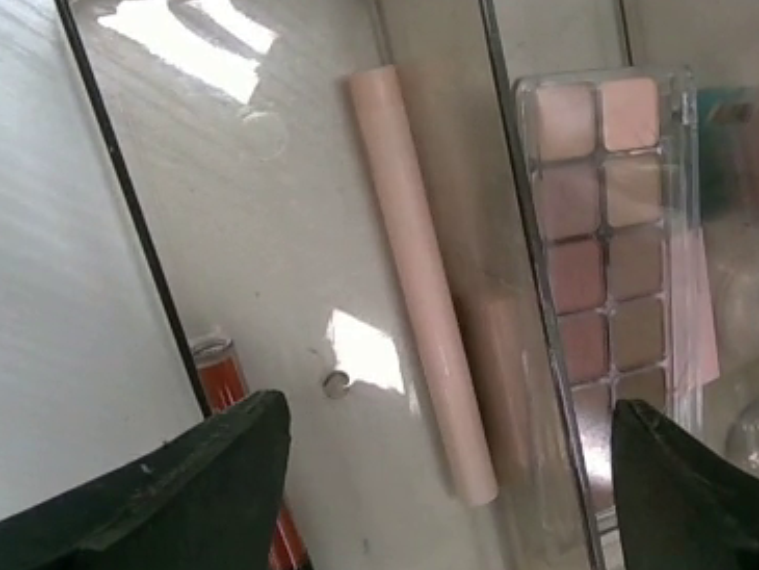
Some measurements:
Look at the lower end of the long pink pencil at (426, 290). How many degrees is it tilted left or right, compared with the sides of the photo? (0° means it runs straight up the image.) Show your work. Ends: lower (482, 504); upper (369, 70)
Result: 15° right
